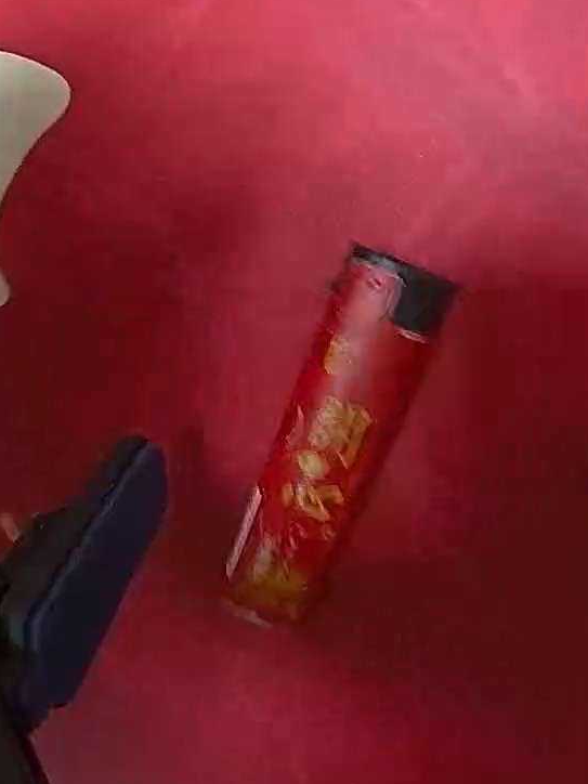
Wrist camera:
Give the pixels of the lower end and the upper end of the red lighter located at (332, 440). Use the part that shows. (253, 616) and (410, 262)
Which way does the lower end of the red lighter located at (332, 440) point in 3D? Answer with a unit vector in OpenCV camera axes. [-0.38, 0.89, 0.27]
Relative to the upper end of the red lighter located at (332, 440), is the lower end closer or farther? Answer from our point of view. farther
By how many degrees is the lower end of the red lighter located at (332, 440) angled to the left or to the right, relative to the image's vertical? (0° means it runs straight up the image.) to the left by 24 degrees
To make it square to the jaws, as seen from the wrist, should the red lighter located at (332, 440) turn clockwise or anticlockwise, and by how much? turn it anticlockwise by 24 degrees
